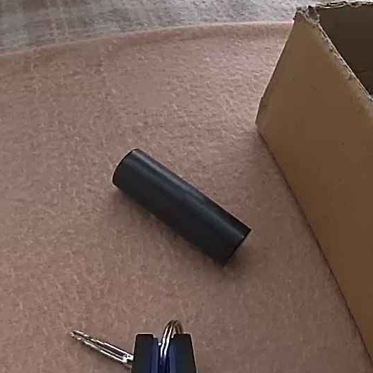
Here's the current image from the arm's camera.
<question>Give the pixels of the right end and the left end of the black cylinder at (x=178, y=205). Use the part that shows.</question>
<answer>(x=236, y=250) and (x=120, y=161)</answer>
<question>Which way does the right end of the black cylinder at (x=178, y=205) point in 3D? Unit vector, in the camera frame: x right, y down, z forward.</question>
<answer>x=0.77, y=0.59, z=-0.23</answer>
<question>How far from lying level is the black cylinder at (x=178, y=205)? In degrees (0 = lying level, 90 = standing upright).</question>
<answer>0 degrees</answer>
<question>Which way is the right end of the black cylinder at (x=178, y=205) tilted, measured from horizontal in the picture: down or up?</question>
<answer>down</answer>
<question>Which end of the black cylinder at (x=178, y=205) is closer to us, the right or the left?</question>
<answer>the right end</answer>
